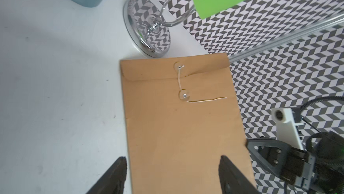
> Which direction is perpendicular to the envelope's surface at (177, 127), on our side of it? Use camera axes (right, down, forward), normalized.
(0.18, -0.08, -0.98)
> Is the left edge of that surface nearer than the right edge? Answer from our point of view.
yes
